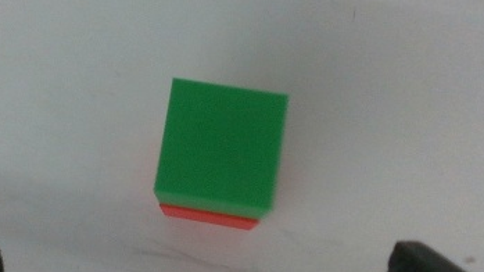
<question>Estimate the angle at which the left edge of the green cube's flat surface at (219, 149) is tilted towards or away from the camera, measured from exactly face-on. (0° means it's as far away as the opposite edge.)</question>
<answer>Towards the camera by 1°</answer>
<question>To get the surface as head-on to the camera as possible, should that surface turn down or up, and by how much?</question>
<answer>Turn it down by 8°</answer>
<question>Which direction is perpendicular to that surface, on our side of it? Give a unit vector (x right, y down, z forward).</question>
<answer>[0.06, -0.15, -0.99]</answer>
